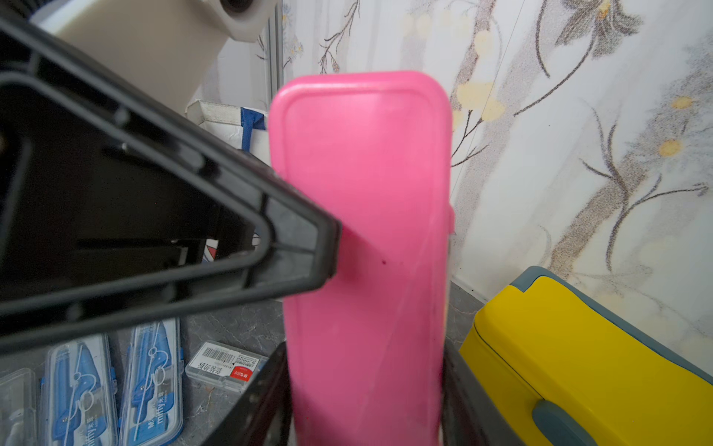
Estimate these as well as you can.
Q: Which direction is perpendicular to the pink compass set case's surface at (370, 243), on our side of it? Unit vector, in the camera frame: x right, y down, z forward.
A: [-0.08, 0.21, -0.97]
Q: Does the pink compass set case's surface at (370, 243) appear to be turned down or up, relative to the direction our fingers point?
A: up
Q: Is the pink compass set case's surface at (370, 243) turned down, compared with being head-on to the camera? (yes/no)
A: yes
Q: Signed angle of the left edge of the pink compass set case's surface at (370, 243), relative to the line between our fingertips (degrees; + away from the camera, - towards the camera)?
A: 3
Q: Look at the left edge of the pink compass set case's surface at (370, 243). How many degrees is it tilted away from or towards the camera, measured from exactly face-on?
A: 2 degrees away
